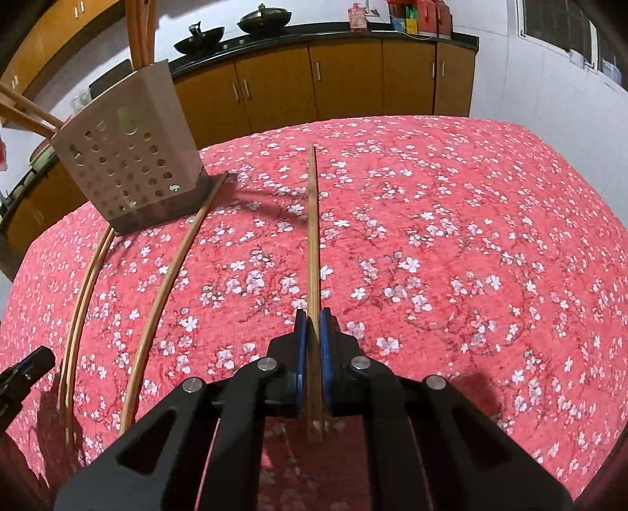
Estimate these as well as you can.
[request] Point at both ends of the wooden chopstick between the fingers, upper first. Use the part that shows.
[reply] (313, 142) and (315, 442)
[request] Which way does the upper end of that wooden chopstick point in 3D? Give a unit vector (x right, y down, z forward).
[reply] [-0.01, -0.77, 0.64]
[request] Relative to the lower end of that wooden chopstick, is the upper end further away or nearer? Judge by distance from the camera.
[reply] Further away.
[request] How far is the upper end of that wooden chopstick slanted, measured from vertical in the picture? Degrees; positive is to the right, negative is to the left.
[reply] 0
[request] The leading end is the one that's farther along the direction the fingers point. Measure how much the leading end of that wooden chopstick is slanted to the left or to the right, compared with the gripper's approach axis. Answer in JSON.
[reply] {"direction": "none", "degrees": 0}
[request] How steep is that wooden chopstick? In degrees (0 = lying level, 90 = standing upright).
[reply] 1 degree.
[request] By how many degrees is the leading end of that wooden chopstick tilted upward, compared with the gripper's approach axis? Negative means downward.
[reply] 35
